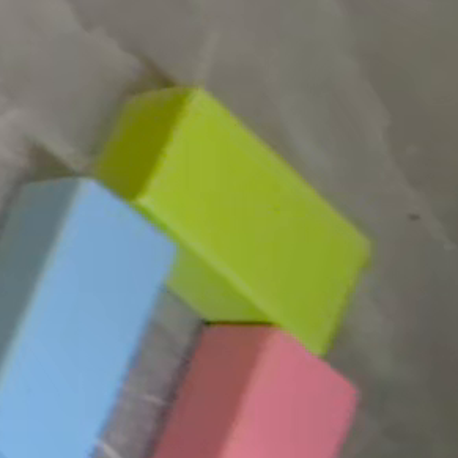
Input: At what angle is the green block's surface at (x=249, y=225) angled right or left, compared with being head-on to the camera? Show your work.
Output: Normal (right, down, forward): x=0.83, y=-0.05, z=-0.55
Result: right by 57°
